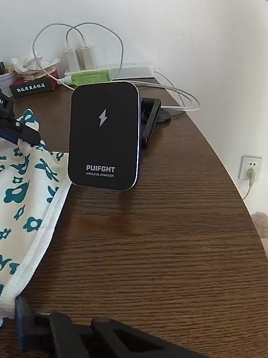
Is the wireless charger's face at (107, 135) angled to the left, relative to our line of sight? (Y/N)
Y

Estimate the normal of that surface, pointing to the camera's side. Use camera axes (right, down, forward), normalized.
(-0.25, -0.03, -0.97)

